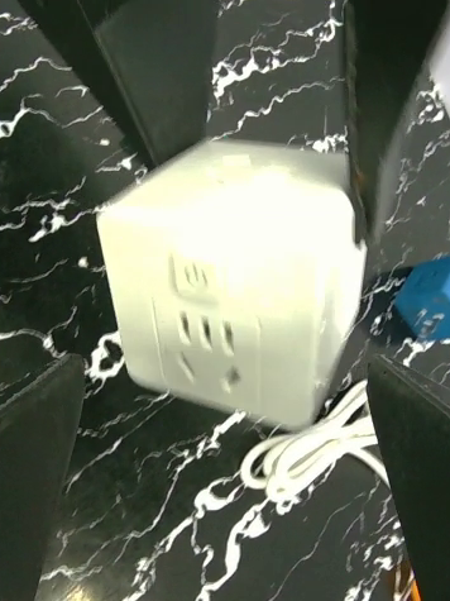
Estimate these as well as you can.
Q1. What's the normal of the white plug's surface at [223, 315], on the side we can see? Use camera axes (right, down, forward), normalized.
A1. x=-0.32, y=0.51, z=-0.80

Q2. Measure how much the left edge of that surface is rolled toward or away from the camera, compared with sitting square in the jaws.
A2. 18 degrees away from the camera.

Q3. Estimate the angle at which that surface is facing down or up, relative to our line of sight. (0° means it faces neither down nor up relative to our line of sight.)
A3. 35 degrees down.

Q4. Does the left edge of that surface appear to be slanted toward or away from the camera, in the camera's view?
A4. Away from the camera.

